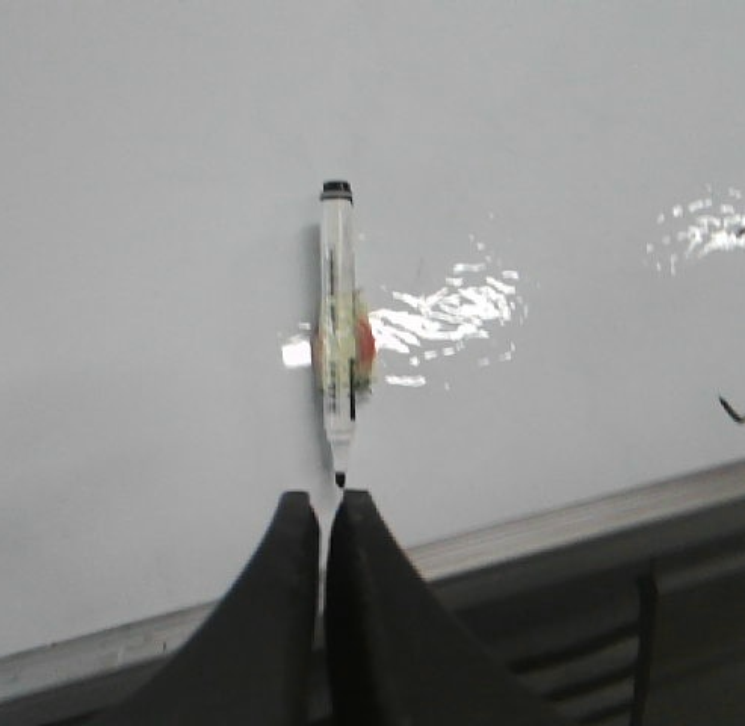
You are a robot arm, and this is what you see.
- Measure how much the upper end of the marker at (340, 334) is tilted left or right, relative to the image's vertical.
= left by 1 degree
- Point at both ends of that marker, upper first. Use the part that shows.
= (337, 181) and (344, 486)
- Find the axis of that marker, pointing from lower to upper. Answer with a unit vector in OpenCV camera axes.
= x=-0.02, y=-1.00, z=-0.01
